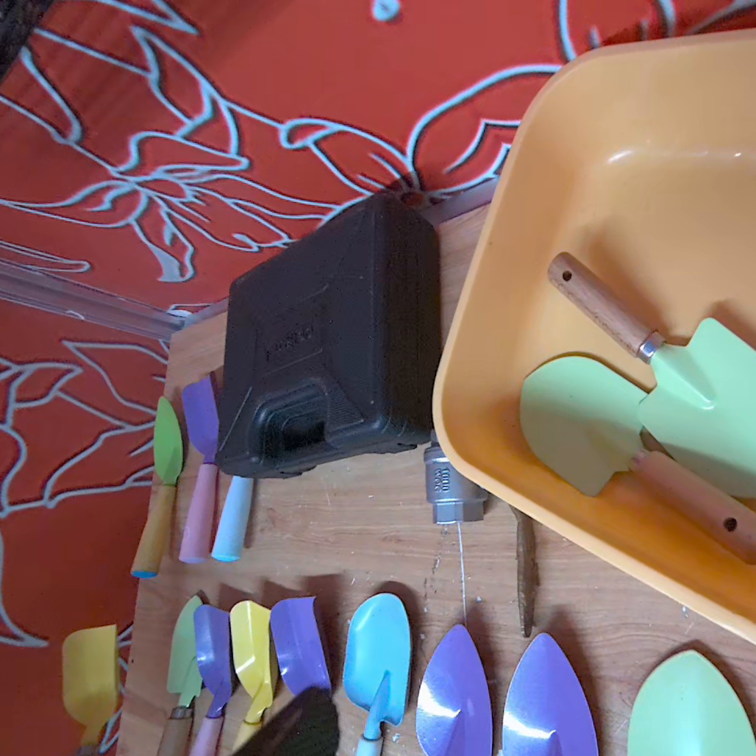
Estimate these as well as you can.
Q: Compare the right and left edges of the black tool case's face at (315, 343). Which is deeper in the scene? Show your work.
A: Normal (right, down, forward): [-0.76, -0.23, -0.61]
Result: Left
